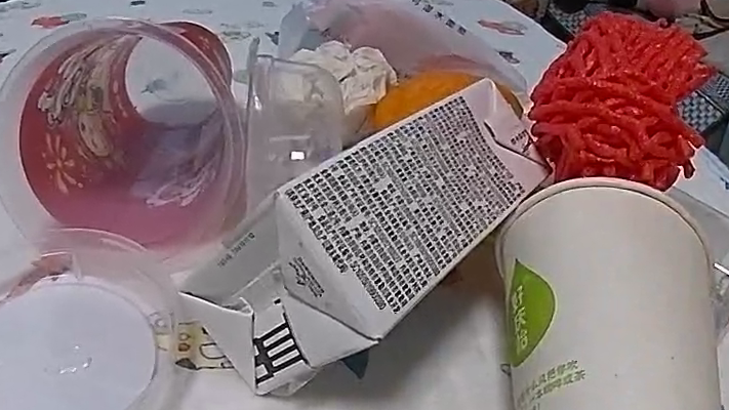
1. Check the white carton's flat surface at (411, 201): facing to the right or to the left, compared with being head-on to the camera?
right
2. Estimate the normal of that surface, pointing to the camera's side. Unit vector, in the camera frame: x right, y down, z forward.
(0.59, -0.42, -0.69)
